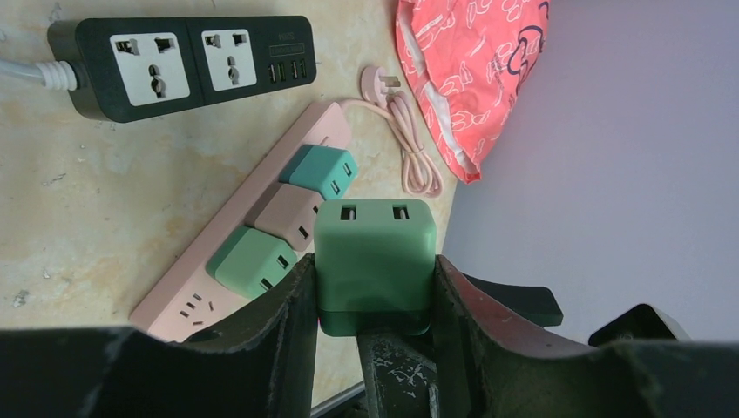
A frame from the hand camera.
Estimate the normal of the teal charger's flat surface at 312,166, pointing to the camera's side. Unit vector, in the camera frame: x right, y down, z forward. (-0.31, -0.59, -0.75)
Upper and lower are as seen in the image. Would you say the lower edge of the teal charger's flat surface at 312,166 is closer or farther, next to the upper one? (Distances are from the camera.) Closer.
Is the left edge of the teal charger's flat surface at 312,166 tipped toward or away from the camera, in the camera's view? Away from the camera.
